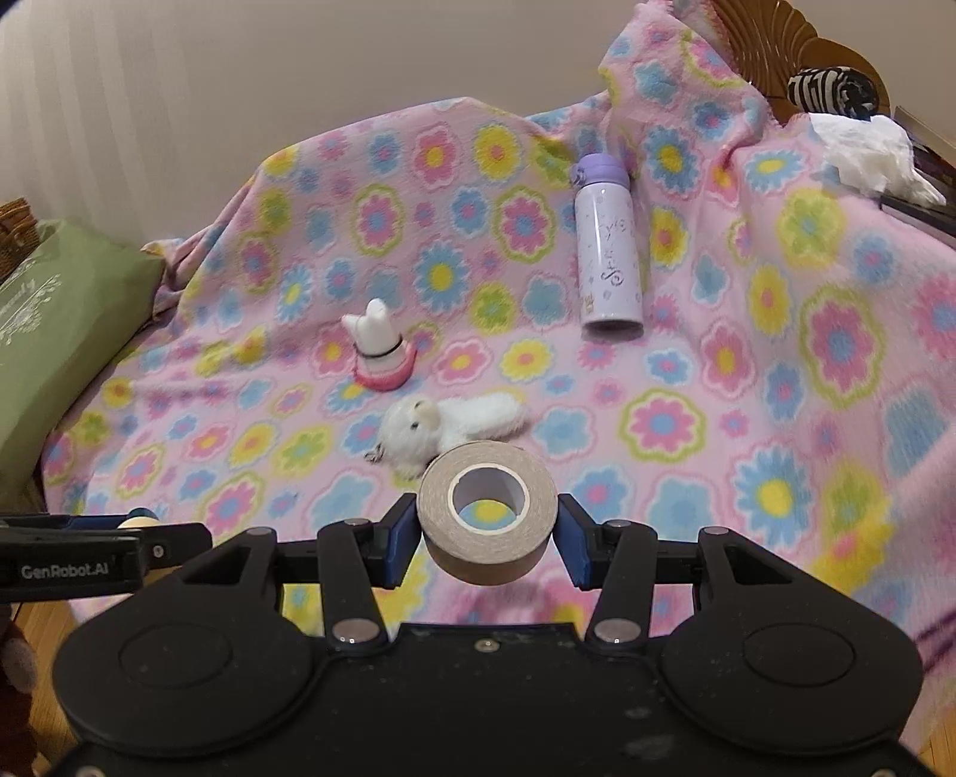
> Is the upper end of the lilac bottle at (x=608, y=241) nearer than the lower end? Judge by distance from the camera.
Nope.
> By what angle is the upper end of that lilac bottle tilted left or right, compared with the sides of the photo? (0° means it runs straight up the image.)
Left by 4°.
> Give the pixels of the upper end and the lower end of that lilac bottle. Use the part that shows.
(x=600, y=153) and (x=613, y=330)
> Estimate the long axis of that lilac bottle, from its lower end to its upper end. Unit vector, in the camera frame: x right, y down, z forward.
[0.02, -1.00, 0.09]
